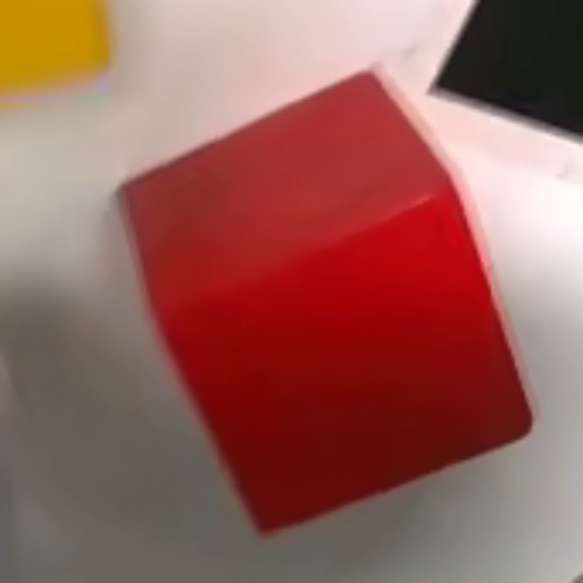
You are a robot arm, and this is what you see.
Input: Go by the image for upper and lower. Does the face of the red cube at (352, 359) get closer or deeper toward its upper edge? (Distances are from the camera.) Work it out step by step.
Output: Normal (right, down, forward): [0.19, 0.44, -0.88]
Result: closer
